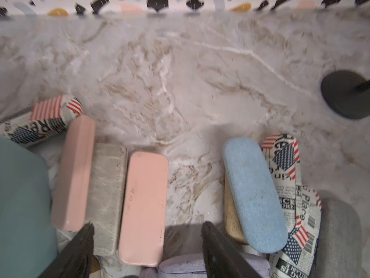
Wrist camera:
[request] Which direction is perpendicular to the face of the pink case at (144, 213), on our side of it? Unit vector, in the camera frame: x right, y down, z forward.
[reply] x=0.30, y=-0.27, z=-0.91
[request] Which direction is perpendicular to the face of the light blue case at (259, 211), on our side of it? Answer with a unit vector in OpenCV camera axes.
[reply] x=0.12, y=-0.22, z=-0.97
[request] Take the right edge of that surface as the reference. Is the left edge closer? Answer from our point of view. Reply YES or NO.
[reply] YES
